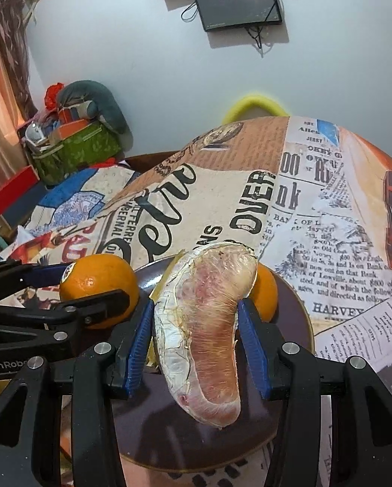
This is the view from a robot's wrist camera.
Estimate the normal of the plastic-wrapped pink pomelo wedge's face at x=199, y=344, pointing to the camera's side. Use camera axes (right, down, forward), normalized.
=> x=0.22, y=-0.53, z=-0.82
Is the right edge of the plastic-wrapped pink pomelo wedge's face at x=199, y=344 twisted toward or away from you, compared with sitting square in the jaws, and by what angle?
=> away from me by 12°
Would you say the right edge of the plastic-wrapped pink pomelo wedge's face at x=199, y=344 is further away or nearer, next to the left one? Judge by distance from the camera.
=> further away
